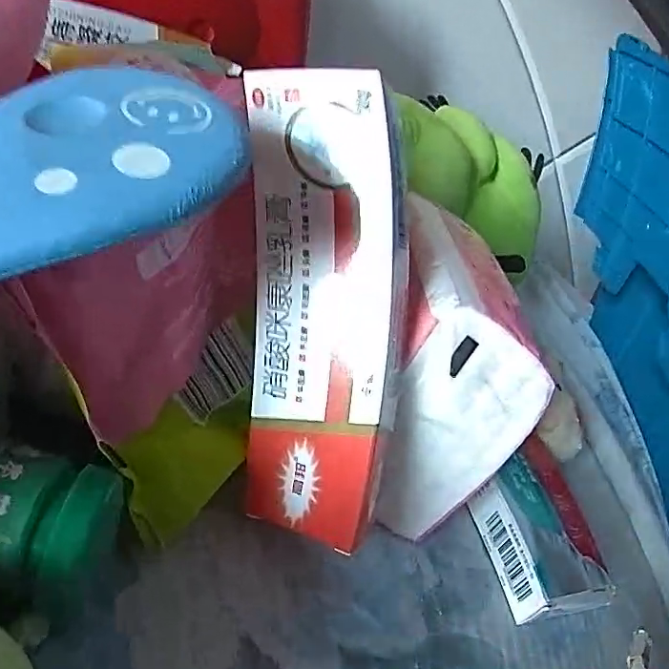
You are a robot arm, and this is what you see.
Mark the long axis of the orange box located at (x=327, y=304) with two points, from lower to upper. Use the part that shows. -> (x=306, y=544) and (x=303, y=66)
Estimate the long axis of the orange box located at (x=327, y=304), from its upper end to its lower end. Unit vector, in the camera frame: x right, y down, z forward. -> (-0.08, 0.99, 0.11)
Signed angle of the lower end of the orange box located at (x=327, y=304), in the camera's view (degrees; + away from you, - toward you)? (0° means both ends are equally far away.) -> 4
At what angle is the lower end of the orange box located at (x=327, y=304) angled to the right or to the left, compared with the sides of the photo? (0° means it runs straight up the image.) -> 0 deg
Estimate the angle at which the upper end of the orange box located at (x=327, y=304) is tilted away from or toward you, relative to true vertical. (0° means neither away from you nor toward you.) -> Away by 21 deg
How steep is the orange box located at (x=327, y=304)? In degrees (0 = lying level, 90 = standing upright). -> 61 deg
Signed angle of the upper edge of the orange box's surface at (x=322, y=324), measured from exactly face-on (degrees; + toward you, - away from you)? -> 5
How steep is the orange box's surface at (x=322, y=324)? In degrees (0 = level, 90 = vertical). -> 73 deg
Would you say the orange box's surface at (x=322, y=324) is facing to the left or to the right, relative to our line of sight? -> Left
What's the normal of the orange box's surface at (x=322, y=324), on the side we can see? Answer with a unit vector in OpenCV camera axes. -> (-0.21, 0.10, -0.97)
